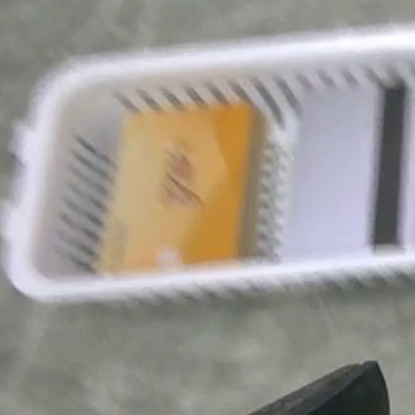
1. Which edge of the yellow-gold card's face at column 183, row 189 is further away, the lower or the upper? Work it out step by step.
Normal (right, down, forward): x=-0.43, y=-0.48, z=-0.77
Result: The upper edge
